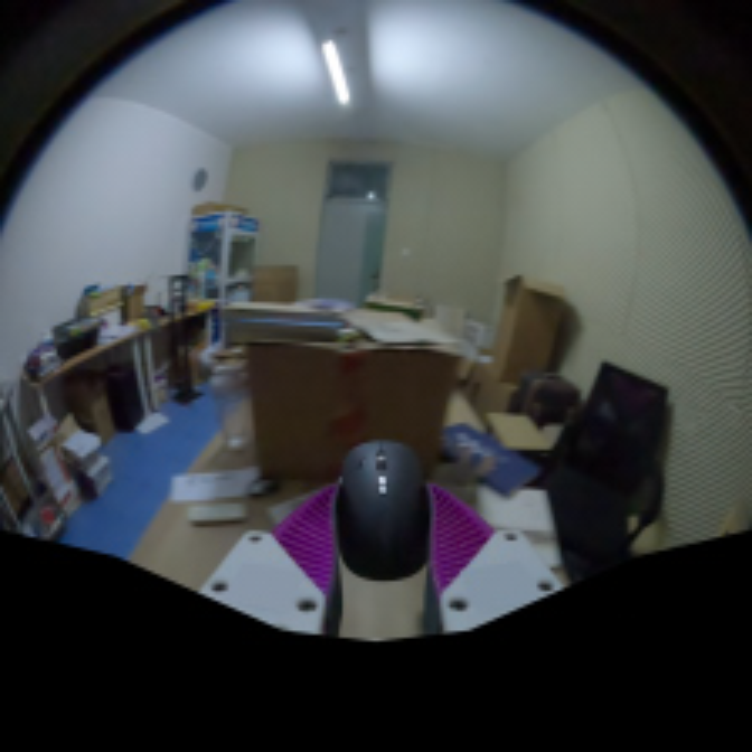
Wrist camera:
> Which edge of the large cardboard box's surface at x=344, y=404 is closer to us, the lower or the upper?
Upper.
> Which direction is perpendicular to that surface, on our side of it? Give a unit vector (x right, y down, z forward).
(0.13, 0.35, -0.93)
